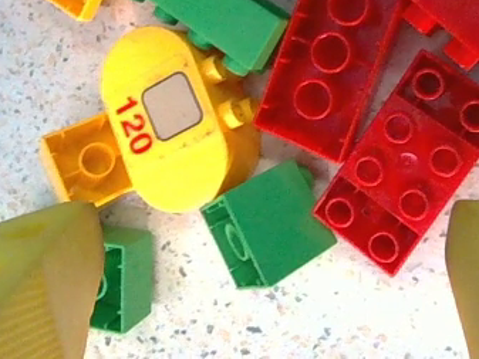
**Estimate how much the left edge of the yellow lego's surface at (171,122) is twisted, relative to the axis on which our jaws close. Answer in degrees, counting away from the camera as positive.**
19

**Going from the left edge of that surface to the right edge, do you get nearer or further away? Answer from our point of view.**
nearer

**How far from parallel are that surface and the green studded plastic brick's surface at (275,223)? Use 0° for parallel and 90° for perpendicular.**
44°

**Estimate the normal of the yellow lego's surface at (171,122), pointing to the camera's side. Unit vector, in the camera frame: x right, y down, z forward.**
(-0.38, 0.17, -0.91)

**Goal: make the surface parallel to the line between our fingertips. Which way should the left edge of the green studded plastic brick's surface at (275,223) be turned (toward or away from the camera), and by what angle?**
turn it 19° away from the camera

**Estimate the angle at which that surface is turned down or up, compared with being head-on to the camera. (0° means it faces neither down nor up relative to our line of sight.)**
7° up

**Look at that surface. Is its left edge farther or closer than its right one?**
closer

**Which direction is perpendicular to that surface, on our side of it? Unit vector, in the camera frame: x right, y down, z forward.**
(0.28, -0.18, -0.94)

